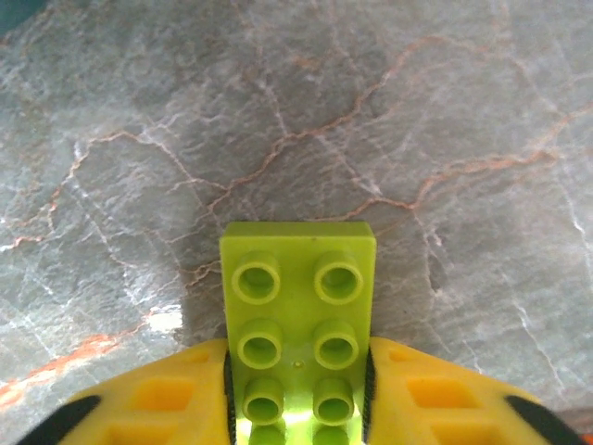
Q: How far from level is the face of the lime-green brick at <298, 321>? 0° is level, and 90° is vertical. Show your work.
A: Normal (right, down, forward): x=0.00, y=0.34, z=-0.94
Up: x=-0.03, y=0.33, z=-0.94
Result: 1 degree
